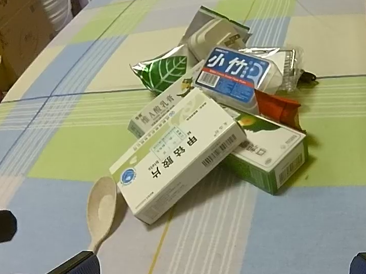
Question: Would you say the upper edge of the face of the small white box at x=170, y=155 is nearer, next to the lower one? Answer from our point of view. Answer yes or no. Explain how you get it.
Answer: Normal (right, down, forward): [-0.50, -0.52, -0.69]
Result: no

